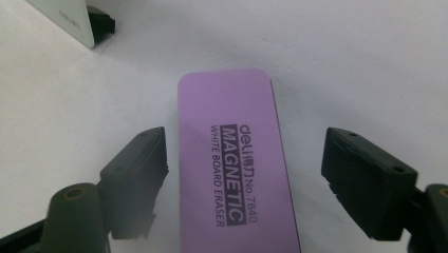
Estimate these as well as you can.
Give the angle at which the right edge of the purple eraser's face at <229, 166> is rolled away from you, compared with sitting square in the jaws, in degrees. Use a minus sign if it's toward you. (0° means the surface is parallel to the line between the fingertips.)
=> -2
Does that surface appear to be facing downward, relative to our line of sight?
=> No.
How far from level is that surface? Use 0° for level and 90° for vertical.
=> 1°.
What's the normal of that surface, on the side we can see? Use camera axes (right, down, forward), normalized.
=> [-0.02, -0.33, -0.94]
